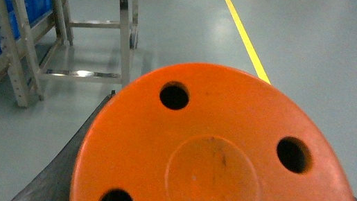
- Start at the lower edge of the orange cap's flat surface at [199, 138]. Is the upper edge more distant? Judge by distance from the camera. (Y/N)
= Y
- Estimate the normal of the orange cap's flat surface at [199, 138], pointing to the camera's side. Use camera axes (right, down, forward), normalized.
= [0.07, -0.44, -0.89]
